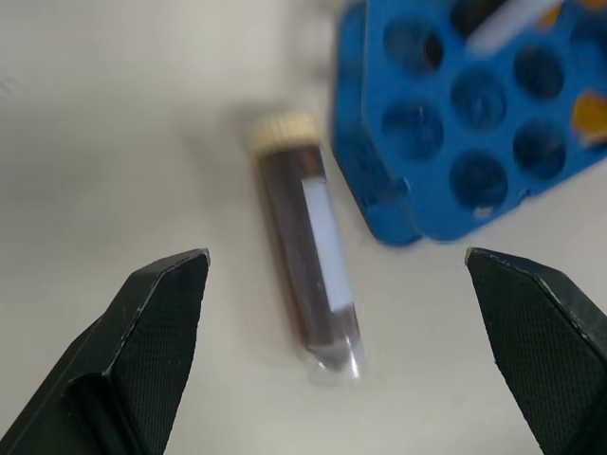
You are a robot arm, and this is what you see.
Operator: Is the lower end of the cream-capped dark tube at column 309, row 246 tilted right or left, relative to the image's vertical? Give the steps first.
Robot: Ends: lower column 344, row 381; upper column 274, row 116
Result: Right.
